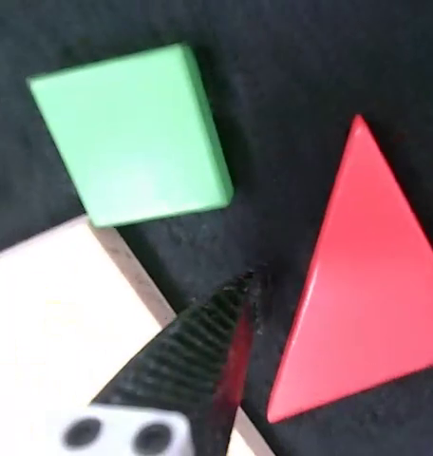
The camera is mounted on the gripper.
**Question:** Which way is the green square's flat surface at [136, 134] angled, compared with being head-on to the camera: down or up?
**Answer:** down

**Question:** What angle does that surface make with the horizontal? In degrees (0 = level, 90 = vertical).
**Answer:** 1 degree

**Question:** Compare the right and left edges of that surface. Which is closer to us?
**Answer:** right

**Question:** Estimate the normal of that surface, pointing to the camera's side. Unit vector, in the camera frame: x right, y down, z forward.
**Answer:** x=-0.22, y=0.46, z=-0.86

